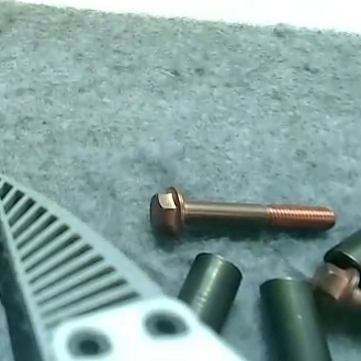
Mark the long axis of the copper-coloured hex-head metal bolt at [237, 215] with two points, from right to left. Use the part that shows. [335, 219] and [150, 210]
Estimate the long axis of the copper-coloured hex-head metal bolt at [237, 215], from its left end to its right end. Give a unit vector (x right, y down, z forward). [0.93, 0.02, 0.37]
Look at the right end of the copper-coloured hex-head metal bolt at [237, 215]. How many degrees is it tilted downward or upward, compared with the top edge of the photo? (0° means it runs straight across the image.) 3° downward
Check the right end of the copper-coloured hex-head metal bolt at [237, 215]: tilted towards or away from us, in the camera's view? away from us
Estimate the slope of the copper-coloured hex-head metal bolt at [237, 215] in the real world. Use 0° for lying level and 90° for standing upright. 6°
